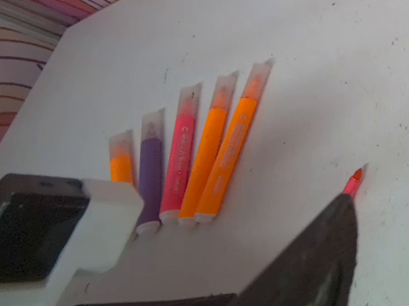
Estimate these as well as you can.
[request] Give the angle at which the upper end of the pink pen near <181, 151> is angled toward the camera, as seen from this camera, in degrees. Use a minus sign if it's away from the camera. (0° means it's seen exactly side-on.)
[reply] -33
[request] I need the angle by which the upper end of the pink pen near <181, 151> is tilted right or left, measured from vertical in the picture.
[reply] Right by 10°
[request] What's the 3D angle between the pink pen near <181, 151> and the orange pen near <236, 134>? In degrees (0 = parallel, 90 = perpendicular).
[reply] 23°
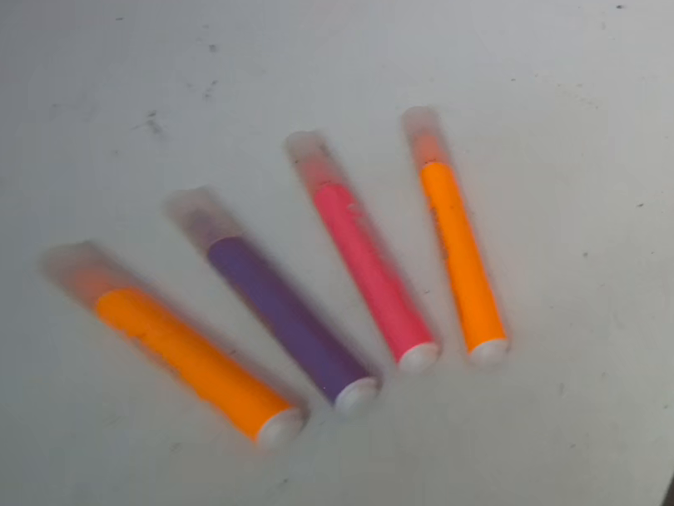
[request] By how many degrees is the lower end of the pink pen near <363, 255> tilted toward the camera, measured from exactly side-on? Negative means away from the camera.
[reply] 40
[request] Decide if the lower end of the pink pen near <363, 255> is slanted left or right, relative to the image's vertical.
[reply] Right
